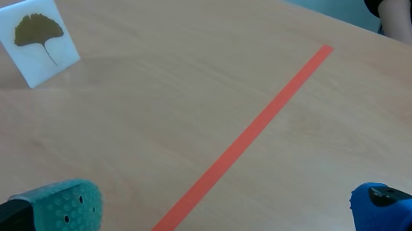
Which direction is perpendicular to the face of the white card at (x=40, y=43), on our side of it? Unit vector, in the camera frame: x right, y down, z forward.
x=0.78, y=0.39, z=-0.48

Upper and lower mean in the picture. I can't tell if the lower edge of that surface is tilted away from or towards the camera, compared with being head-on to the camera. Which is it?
away

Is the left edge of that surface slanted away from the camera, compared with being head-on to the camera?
no

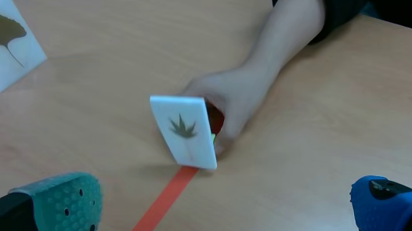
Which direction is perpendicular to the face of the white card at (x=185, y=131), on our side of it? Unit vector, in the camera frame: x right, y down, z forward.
x=-0.32, y=0.62, z=-0.72

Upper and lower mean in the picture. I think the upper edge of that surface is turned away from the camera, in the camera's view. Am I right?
no

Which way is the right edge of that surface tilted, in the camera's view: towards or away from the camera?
towards

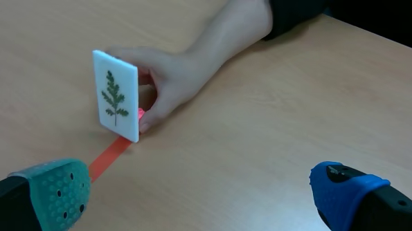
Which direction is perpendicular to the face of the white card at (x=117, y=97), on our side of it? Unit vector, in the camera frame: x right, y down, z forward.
x=-0.51, y=0.37, z=-0.78

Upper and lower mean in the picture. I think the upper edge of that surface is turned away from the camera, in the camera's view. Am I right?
no

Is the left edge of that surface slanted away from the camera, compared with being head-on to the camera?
yes

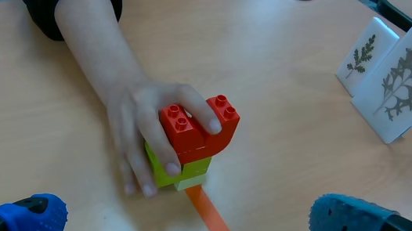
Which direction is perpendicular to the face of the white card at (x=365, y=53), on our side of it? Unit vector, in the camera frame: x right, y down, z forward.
x=-0.89, y=-0.02, z=-0.45

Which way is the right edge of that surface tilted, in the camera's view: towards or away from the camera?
towards

